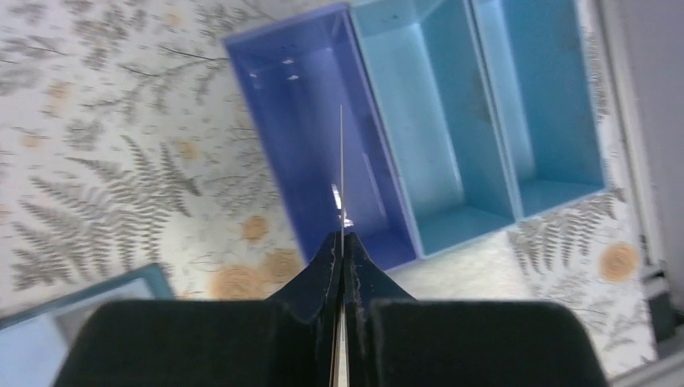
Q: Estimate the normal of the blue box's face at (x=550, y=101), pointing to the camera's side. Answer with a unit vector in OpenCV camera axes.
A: x=-0.94, y=0.30, z=-0.14
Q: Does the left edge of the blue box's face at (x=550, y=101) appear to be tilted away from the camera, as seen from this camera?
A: yes
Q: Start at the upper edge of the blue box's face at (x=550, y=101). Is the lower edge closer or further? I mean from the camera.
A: further
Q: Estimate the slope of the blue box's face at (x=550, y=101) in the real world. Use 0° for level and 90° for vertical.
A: 87 degrees
